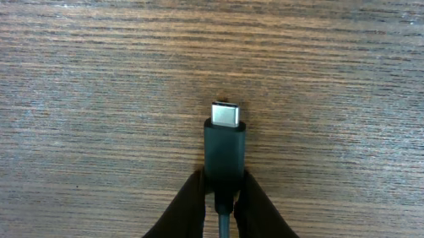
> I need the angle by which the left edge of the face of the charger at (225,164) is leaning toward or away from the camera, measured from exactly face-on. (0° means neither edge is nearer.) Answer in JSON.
{"direction": "away", "degrees": 9}
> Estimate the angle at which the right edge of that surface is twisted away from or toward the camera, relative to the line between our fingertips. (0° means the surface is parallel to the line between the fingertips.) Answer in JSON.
{"direction": "toward", "degrees": 7}
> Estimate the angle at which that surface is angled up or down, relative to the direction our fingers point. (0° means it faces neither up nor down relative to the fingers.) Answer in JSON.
{"direction": "up", "degrees": 2}
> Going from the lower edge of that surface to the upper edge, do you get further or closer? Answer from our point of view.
closer
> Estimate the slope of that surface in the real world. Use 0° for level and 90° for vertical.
7 degrees
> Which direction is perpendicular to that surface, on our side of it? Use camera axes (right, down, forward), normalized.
(-0.16, 0.49, -0.86)
